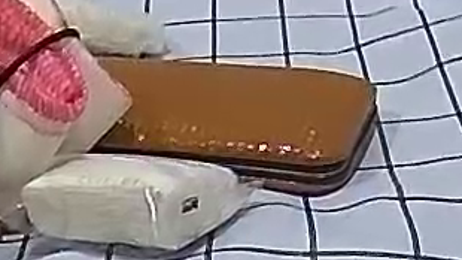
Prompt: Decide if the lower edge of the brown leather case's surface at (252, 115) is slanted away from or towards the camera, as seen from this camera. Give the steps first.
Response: Normal (right, down, forward): (-0.05, -0.86, -0.51)
Result: Towards the camera

